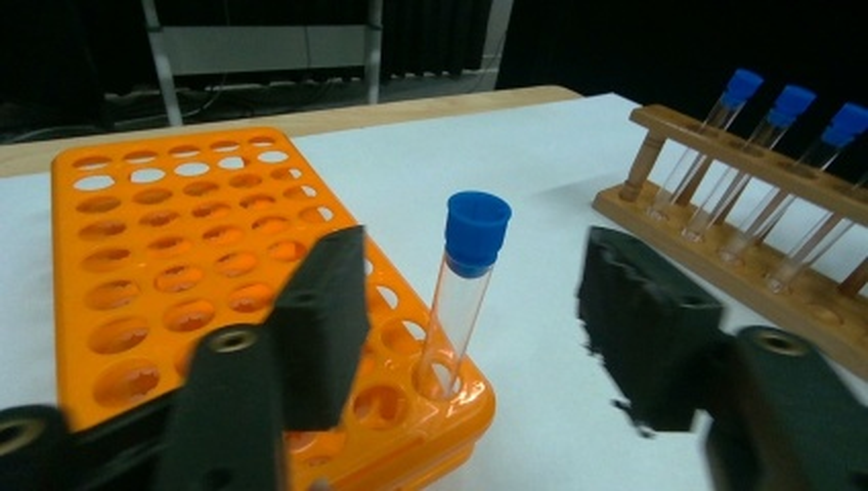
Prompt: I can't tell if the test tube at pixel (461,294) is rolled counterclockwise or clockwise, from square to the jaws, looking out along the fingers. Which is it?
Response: Clockwise

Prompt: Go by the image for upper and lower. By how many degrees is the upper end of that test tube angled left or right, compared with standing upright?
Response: 2 deg right

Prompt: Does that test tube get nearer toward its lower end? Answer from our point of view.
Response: No

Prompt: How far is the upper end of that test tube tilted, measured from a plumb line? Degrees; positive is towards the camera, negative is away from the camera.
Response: 1

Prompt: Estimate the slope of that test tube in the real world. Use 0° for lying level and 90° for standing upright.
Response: 88 deg

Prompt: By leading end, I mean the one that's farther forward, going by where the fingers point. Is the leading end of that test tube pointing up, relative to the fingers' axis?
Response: No

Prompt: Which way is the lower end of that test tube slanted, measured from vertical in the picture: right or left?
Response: Left

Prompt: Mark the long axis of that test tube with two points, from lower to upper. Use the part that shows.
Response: (432,399) and (489,194)

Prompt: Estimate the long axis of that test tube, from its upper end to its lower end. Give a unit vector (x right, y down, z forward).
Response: x=-0.16, y=0.77, z=0.62

